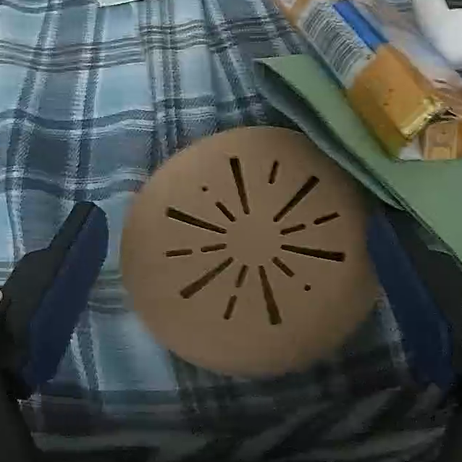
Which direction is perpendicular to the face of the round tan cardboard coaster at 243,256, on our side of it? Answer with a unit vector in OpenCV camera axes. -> x=-0.03, y=-0.33, z=-0.94
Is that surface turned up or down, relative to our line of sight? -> up
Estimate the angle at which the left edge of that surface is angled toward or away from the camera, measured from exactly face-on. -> 0 degrees
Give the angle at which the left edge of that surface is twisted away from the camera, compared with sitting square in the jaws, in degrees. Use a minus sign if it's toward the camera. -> 2
